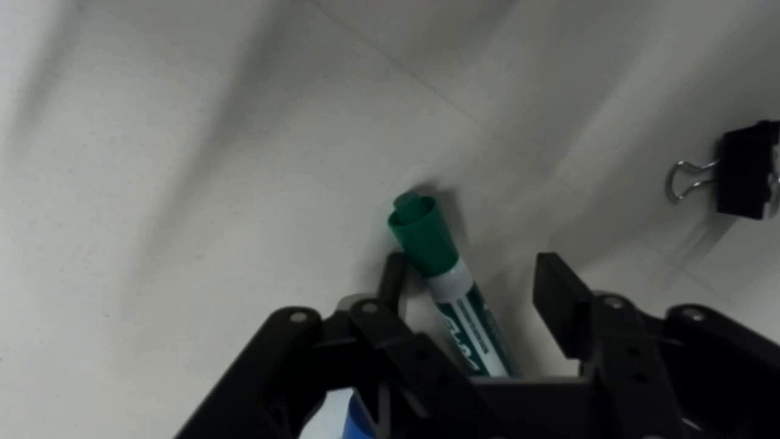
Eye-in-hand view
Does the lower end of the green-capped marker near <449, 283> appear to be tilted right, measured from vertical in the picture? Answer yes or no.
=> Yes
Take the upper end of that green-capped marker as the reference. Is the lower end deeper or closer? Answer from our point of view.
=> Deeper
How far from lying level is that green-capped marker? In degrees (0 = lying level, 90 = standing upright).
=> 1°
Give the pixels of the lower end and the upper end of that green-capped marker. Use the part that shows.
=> <498, 382> and <404, 193>
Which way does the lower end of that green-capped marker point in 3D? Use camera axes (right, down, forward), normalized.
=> x=0.43, y=0.81, z=0.40
